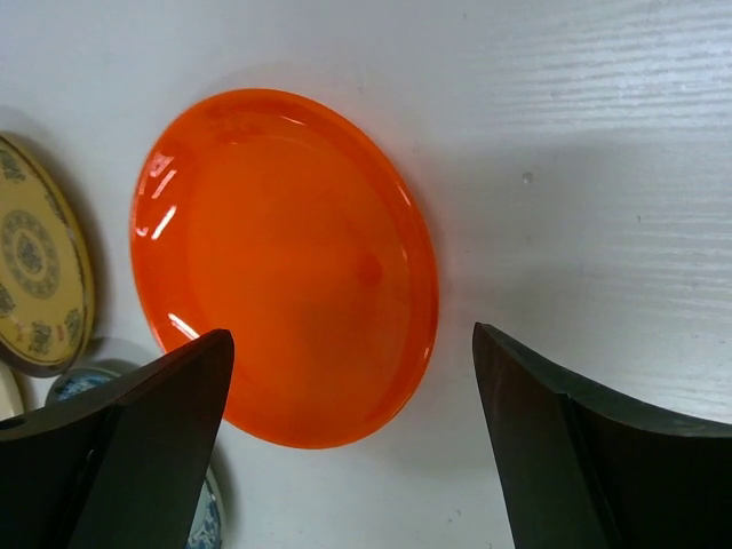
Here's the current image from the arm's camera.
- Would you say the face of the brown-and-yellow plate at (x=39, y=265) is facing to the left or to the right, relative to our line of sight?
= Left
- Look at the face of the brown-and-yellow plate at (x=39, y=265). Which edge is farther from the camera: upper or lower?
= Lower
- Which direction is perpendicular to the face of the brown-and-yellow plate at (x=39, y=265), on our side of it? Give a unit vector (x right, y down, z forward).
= x=-0.44, y=0.25, z=-0.86
